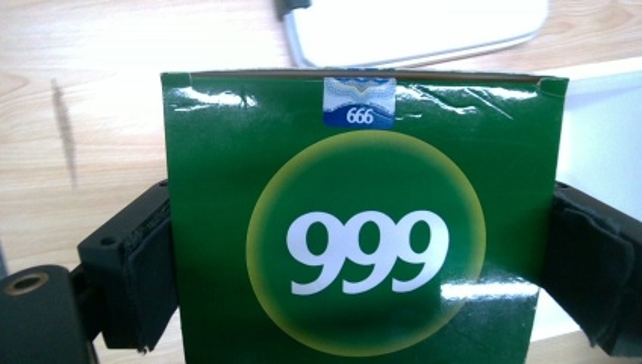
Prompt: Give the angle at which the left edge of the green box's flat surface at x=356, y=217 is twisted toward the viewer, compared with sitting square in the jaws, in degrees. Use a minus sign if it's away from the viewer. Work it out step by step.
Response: Normal (right, down, forward): [0.06, 0.18, -0.98]
Line between the fingertips: [1.00, 0.00, 0.00]
Result: 4

